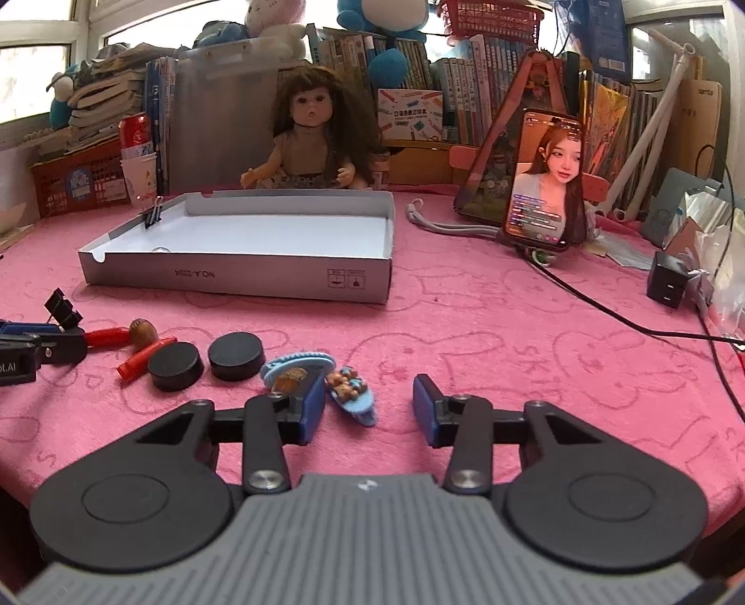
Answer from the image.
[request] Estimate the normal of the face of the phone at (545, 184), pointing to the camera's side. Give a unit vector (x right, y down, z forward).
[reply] [-0.42, -0.04, -0.91]
